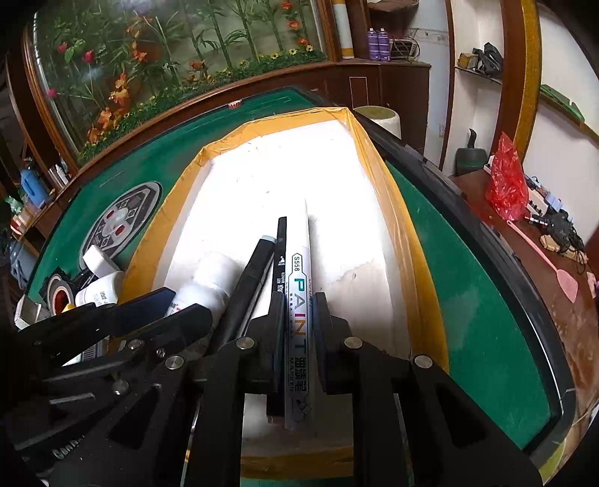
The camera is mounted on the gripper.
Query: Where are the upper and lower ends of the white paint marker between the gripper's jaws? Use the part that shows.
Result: 297,197 and 299,430
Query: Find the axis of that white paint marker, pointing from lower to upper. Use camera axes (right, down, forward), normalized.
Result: x=-0.01, y=-0.80, z=0.59
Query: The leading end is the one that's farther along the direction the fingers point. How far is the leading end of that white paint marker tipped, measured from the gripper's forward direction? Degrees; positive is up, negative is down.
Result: 39
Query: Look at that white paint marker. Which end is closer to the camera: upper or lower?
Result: The lower end
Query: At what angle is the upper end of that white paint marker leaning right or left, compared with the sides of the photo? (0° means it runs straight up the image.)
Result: 0 deg
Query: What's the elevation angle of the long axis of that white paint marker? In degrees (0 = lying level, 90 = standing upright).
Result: 3 deg
